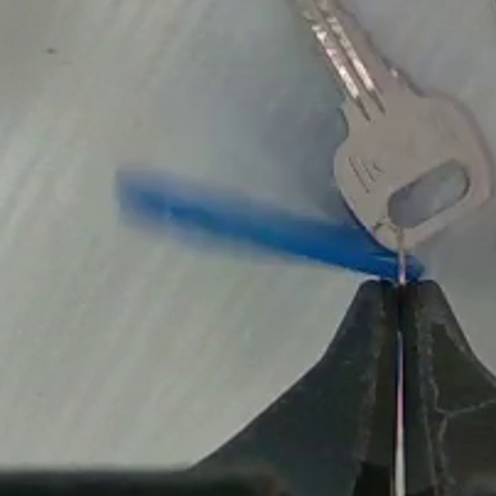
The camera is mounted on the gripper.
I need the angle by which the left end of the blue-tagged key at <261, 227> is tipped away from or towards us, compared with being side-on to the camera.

8° away.

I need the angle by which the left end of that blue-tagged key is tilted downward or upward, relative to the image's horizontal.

15° up.

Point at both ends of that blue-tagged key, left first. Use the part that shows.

<115, 188> and <402, 265>

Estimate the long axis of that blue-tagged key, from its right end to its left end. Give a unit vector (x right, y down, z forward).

[-0.96, -0.26, 0.14]

